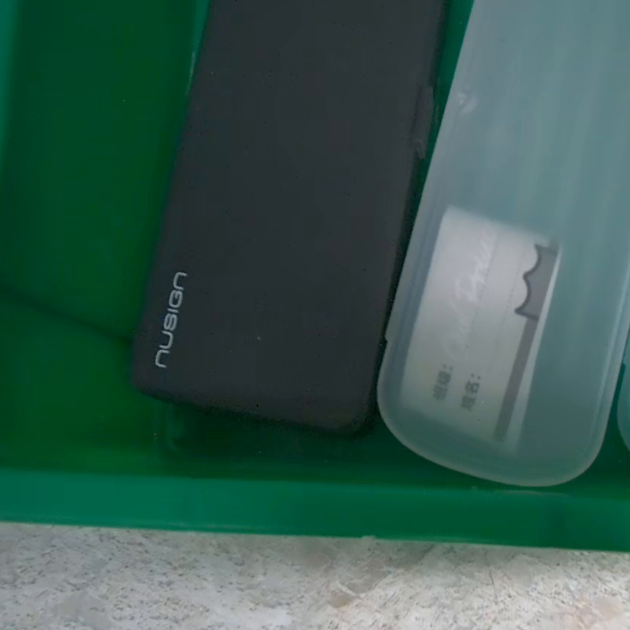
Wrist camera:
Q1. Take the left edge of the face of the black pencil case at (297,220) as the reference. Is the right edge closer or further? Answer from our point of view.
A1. closer

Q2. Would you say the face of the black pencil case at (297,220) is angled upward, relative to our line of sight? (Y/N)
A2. Y

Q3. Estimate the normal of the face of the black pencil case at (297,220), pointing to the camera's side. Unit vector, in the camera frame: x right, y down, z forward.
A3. x=-0.27, y=-0.29, z=-0.92

